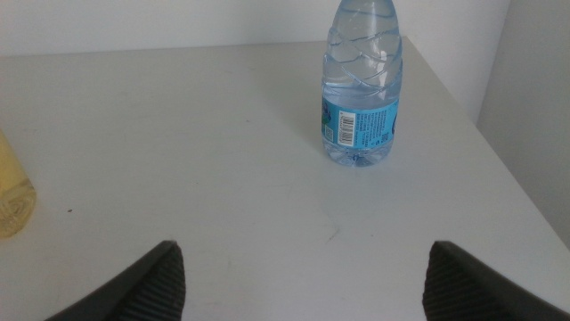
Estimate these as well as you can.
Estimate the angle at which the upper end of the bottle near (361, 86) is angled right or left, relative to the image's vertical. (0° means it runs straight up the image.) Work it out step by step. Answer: Ends: upper (366, 0); lower (357, 166)
Result: right by 3°
